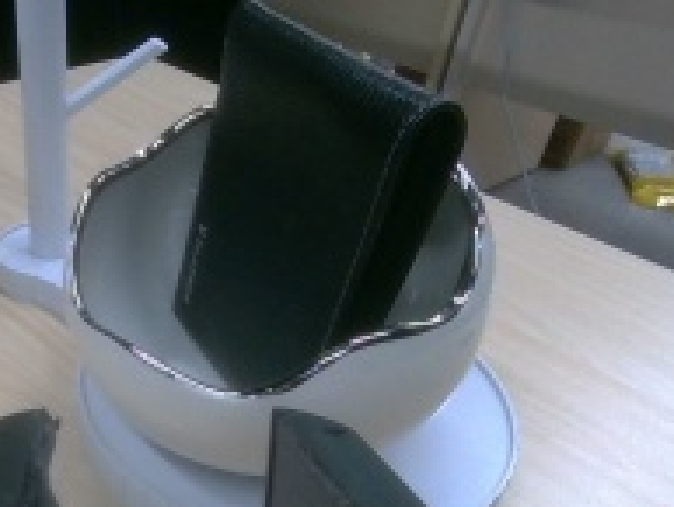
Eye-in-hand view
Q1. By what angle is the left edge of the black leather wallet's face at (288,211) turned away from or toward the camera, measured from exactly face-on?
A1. Away by 56°.

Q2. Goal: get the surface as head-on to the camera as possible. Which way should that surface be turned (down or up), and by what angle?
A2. Turn it down by 1°.

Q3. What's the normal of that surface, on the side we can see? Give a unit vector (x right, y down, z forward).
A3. (-0.79, 0.00, -0.61)

